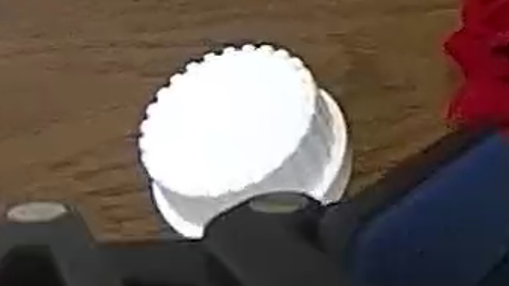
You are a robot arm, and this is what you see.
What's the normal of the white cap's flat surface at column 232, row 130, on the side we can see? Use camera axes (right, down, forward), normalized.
(-0.35, -0.59, -0.72)
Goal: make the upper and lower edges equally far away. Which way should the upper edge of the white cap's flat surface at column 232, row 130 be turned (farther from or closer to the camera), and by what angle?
Turn it 40° closer to the camera
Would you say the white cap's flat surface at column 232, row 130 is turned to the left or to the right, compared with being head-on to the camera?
Left
